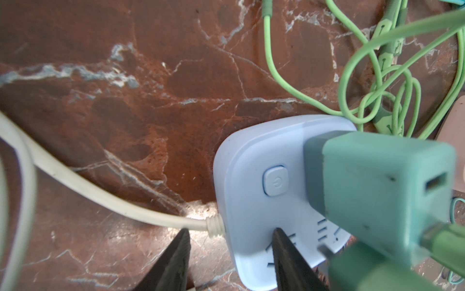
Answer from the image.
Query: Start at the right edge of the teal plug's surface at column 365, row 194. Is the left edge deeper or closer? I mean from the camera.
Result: Deeper
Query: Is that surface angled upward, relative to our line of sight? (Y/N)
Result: N
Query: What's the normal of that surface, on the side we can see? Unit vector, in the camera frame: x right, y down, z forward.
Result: [-0.92, 0.23, -0.30]
